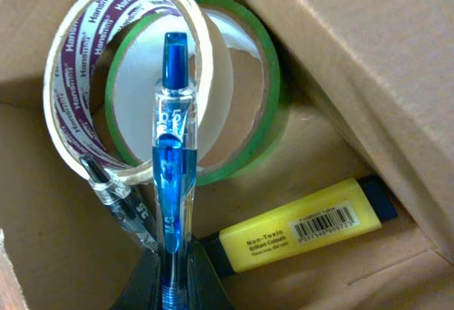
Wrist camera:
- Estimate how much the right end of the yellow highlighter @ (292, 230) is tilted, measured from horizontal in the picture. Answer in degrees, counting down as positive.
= -19
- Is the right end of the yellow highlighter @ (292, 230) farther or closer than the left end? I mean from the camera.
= closer
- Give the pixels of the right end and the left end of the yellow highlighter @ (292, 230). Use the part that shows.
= (391, 195) and (207, 259)
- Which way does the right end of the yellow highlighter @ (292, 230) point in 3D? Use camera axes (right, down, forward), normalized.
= x=0.87, y=-0.44, z=-0.22
